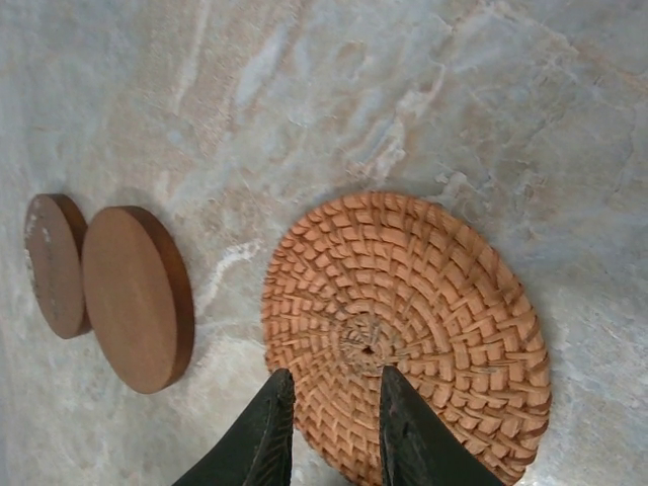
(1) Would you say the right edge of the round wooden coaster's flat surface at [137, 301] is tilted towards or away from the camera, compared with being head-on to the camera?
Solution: Towards the camera.
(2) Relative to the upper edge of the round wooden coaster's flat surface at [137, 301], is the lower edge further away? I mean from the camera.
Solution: Yep.
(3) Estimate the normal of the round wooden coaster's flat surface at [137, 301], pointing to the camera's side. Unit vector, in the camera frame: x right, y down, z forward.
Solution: (-0.60, 0.14, -0.79)
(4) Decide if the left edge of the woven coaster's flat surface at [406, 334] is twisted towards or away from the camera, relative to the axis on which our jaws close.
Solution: Away from the camera.
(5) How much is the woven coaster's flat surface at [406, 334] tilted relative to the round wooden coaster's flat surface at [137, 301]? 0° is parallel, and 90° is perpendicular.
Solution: 1°.
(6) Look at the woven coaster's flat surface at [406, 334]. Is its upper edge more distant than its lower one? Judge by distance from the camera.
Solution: Nope.
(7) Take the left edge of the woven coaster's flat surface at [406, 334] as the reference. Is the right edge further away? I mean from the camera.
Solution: Nope.
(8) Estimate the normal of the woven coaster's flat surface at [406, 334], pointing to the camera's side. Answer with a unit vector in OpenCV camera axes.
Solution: (-0.61, 0.12, -0.78)
